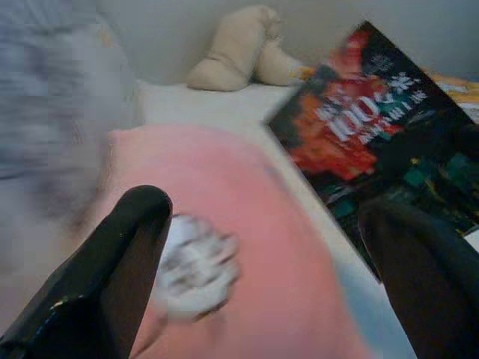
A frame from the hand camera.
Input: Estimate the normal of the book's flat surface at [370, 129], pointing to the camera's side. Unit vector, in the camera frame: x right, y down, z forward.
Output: (-0.67, 0.12, -0.74)
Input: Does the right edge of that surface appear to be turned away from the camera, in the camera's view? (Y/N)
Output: N
